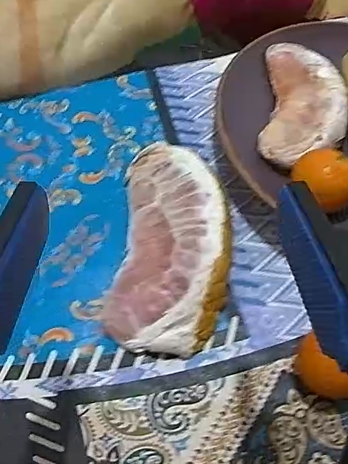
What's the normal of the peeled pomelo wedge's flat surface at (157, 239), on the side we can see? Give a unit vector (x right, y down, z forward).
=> (-0.38, -0.48, -0.79)
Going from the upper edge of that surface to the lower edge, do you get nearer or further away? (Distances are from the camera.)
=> nearer
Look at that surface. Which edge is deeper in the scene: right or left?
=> the left edge
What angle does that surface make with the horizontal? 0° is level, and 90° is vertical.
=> 22°
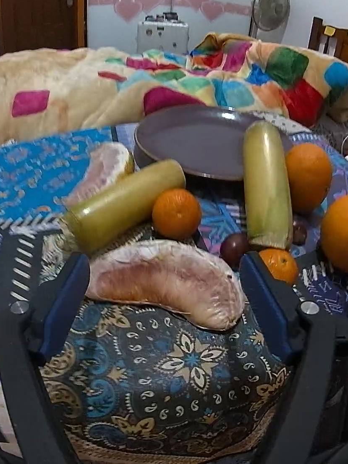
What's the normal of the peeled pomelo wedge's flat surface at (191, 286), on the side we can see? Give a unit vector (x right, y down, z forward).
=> (-0.06, -0.37, -0.93)
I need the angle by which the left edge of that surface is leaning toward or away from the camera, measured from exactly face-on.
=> 0°
